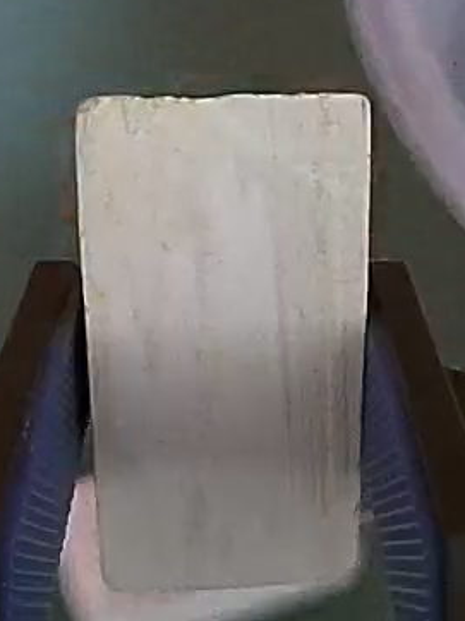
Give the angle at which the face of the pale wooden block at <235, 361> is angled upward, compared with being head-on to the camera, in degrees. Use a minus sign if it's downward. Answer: -23
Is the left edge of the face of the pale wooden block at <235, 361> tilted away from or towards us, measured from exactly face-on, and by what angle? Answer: 5 degrees towards.
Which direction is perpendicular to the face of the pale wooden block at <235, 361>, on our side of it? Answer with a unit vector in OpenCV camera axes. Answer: (0.08, 0.35, -0.93)
